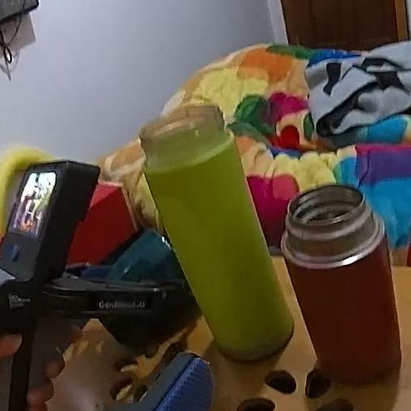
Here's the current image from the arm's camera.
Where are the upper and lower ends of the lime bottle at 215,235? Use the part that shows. 172,109 and 268,358
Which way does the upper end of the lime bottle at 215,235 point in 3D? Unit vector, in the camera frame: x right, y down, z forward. x=-0.32, y=-0.85, z=-0.41
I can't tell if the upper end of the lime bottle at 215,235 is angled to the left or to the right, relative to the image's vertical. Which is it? left
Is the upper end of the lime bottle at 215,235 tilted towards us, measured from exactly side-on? yes
